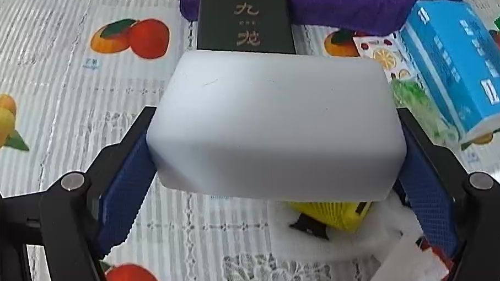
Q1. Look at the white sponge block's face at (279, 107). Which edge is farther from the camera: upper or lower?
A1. upper

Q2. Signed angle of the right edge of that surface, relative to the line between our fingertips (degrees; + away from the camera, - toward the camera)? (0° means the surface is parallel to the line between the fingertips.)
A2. 1

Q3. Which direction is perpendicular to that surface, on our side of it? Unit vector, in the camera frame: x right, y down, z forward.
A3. [-0.02, -0.57, -0.82]

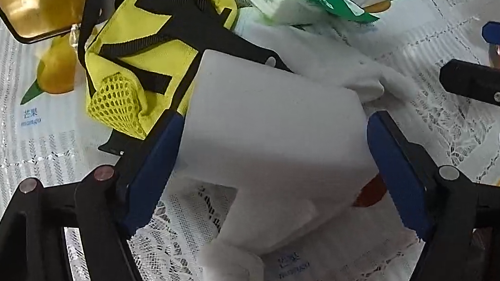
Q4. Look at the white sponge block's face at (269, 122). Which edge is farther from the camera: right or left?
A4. right

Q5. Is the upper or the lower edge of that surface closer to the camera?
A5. lower

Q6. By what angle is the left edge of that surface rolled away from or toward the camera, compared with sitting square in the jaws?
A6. toward by 10°

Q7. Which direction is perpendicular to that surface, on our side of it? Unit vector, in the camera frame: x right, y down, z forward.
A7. [0.11, -0.37, -0.92]

